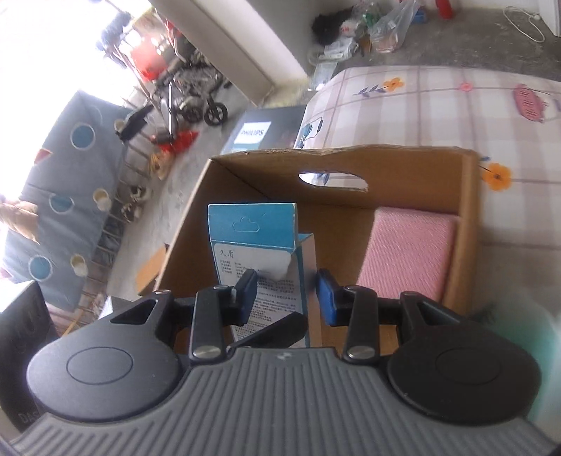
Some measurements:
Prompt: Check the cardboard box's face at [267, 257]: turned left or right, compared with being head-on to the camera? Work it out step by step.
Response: Normal (right, down, forward): x=-0.50, y=0.20, z=-0.85
Result: left

